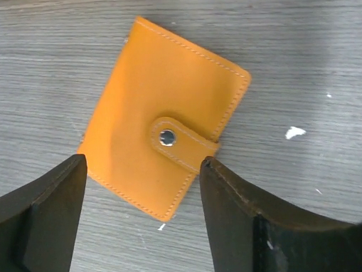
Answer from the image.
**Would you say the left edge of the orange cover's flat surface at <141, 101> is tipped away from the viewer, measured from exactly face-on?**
Yes

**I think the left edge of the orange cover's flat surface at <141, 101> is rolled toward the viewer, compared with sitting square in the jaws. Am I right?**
No

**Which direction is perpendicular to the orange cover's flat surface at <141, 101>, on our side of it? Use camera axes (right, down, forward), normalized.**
(-0.20, 0.17, -0.97)

